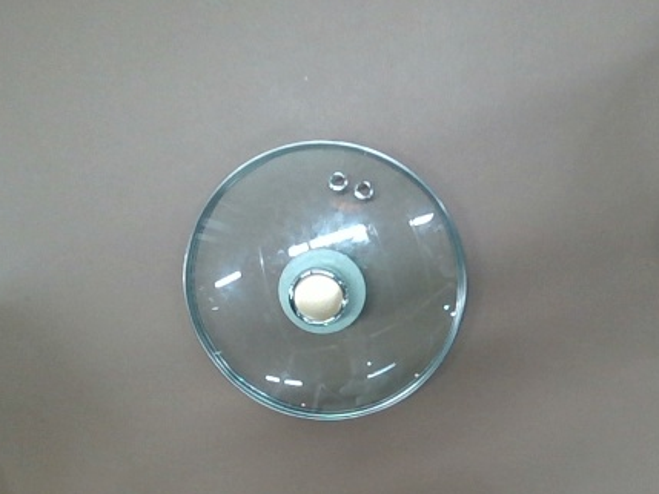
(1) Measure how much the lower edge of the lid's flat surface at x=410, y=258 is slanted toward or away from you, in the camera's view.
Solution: Away by 7°
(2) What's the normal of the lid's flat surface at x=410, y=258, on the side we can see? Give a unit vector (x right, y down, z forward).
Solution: (-0.08, 0.10, -0.99)
